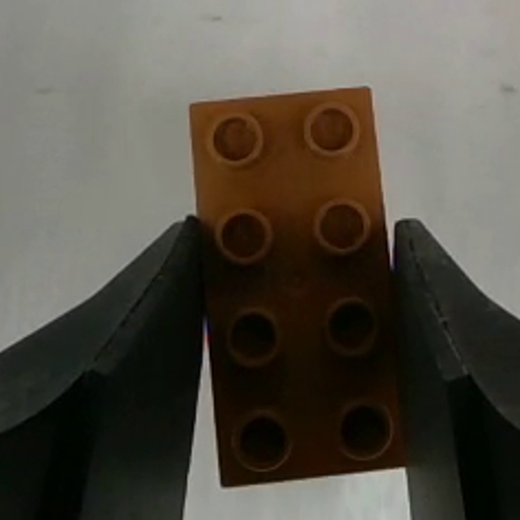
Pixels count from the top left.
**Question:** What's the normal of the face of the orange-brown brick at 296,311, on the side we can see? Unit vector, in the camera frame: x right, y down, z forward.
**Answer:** [-0.08, 0.01, -1.00]

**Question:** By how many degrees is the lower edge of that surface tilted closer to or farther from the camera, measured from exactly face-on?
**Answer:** 4 degrees farther

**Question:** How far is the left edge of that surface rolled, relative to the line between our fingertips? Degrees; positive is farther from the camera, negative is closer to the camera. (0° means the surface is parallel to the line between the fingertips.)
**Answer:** -1

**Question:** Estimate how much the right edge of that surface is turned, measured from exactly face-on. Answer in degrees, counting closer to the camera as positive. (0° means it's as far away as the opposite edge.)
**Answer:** 2

